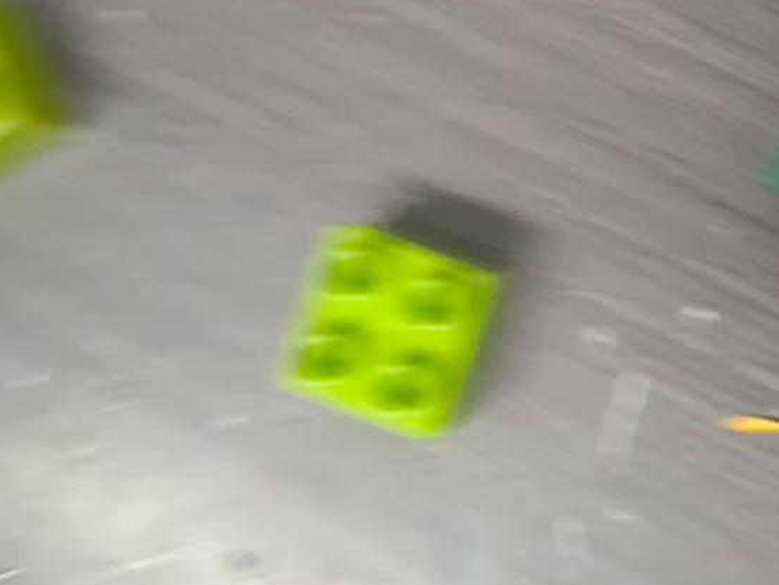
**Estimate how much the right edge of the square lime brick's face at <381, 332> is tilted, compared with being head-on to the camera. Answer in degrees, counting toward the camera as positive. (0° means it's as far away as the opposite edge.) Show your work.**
Normal (right, down, forward): x=-0.37, y=-0.03, z=-0.93
Result: 22

